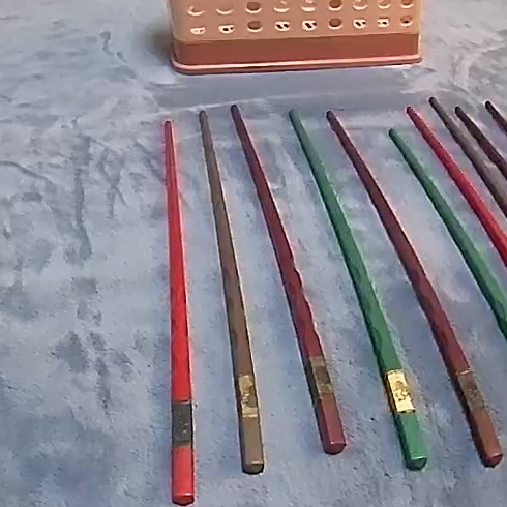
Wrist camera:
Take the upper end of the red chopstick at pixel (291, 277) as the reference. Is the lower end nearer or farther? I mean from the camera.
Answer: nearer
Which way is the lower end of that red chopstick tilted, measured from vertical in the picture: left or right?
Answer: right
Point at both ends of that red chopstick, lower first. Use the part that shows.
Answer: (336, 453) and (232, 105)
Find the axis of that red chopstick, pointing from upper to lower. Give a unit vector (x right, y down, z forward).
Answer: x=0.16, y=0.65, z=-0.74
